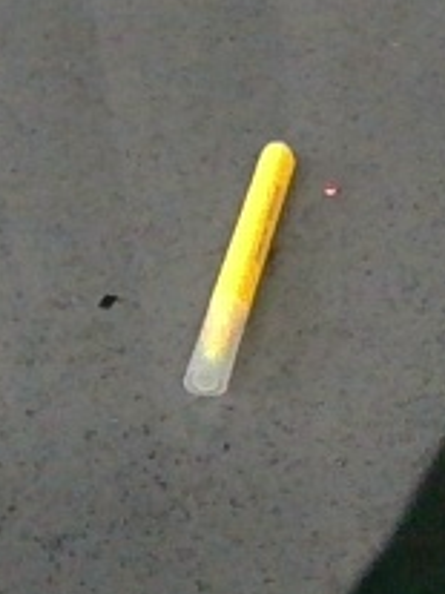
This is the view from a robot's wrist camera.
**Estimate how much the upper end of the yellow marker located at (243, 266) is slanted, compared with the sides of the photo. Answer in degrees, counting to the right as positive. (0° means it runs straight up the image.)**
19

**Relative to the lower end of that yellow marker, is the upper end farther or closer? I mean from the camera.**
farther

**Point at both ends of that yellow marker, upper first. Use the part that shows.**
(284, 143) and (199, 395)

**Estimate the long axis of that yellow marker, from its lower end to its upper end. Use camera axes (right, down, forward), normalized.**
[0.24, -0.71, 0.66]

